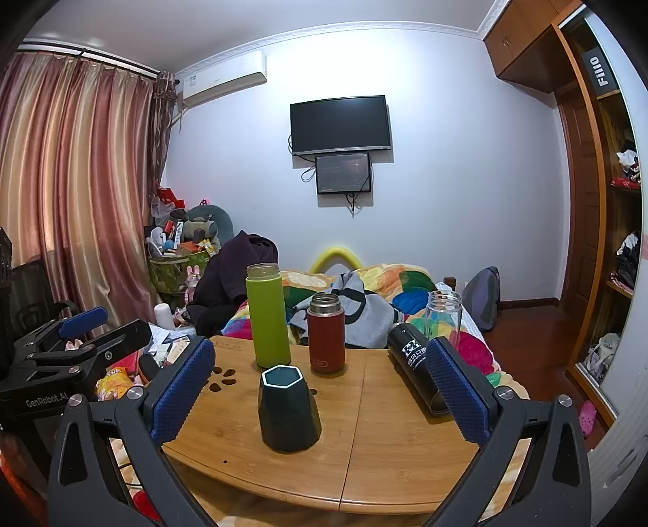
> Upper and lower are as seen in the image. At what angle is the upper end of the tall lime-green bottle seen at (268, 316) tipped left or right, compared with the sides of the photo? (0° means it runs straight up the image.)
6° left
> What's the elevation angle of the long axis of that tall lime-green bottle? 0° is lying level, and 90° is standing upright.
88°
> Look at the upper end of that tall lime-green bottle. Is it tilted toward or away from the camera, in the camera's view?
toward
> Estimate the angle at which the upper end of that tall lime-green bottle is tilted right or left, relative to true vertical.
1° left
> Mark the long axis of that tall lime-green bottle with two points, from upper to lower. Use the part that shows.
(263, 263) and (274, 368)
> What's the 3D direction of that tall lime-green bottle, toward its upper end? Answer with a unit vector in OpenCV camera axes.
x=-0.04, y=-0.99, z=-0.14
